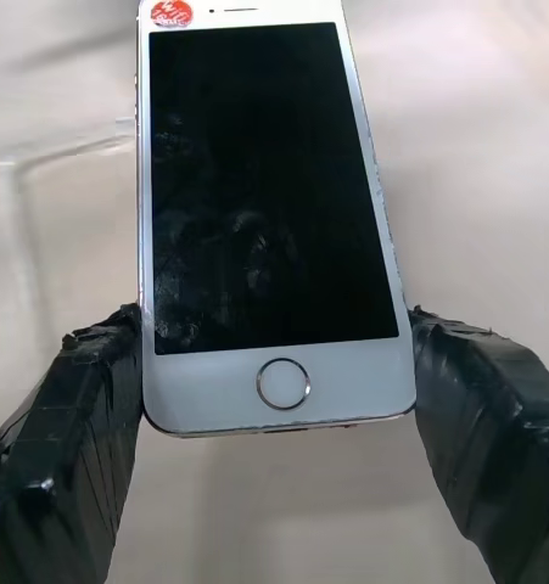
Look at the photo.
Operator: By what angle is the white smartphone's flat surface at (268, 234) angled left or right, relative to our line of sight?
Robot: 4° right
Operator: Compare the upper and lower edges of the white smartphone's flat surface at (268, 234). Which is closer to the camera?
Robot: lower
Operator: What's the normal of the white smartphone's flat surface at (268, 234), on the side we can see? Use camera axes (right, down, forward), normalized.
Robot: x=0.08, y=-0.34, z=-0.94
